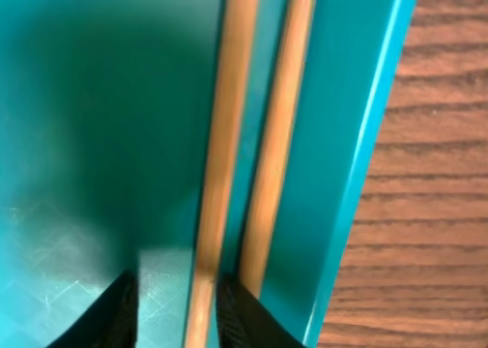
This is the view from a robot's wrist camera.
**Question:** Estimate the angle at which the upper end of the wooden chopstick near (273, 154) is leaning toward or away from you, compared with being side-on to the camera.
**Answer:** Toward by 13°

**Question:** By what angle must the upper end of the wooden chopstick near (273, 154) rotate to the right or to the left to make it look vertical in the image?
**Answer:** Turn it left by 10°

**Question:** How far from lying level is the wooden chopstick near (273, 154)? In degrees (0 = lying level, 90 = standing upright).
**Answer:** 1°

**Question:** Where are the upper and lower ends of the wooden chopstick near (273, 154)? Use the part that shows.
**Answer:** (301, 0) and (247, 294)

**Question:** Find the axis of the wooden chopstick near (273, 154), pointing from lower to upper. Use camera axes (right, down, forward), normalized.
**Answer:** x=0.15, y=-0.95, z=-0.26

